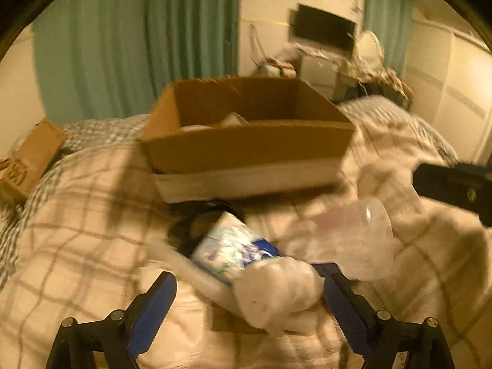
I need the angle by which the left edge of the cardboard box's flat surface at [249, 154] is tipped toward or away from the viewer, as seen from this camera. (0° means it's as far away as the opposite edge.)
Toward by 14 deg
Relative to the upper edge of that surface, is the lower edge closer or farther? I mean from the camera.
Farther
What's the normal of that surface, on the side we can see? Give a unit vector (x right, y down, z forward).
x=0.20, y=0.64, z=-0.74
